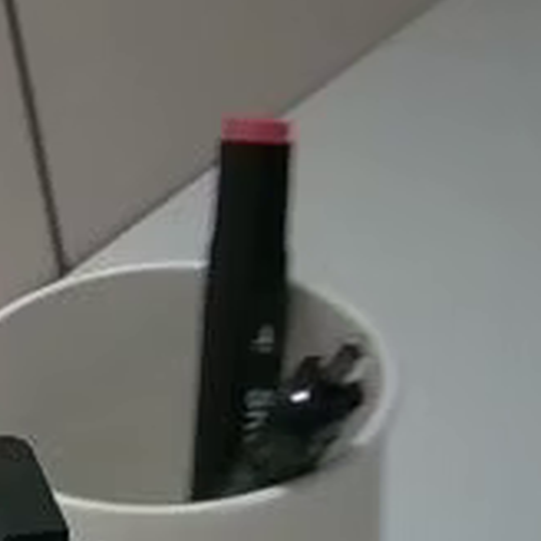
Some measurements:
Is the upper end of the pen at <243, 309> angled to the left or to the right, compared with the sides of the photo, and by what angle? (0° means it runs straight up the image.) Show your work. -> Ends: upper <266, 118>; lower <218, 504>
Result: 7° to the right
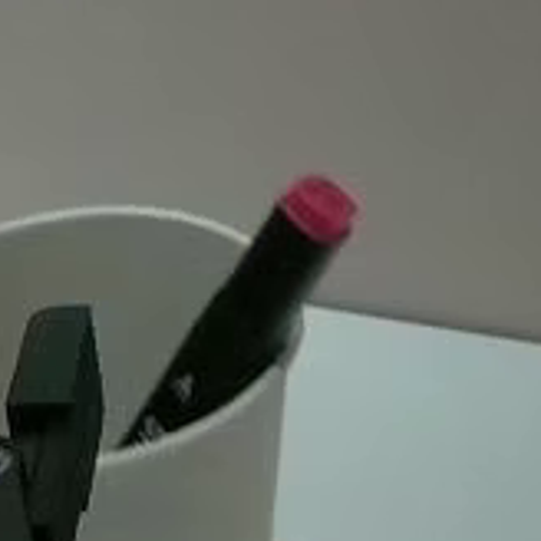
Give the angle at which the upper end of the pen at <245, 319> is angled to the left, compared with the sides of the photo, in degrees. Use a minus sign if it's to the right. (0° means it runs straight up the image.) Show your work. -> Ends: upper <342, 188>; lower <142, 458>
Result: -37
